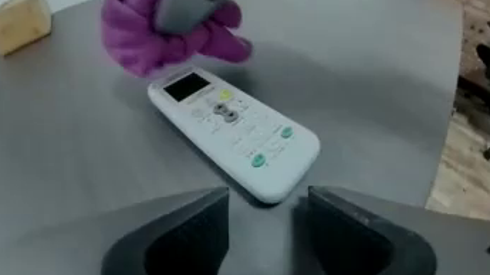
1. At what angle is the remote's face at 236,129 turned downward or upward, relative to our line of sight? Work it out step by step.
Normal (right, down, forward): x=-0.08, y=-0.57, z=-0.82
Result: 37° up
